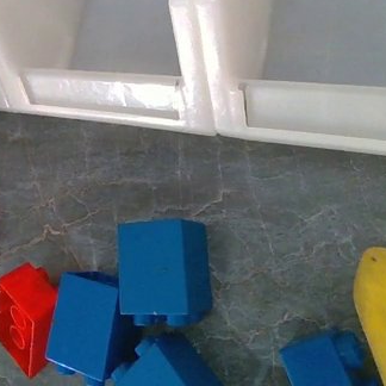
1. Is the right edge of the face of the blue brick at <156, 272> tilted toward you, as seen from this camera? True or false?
true
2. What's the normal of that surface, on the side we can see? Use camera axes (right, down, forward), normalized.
[-0.34, -0.13, -0.93]
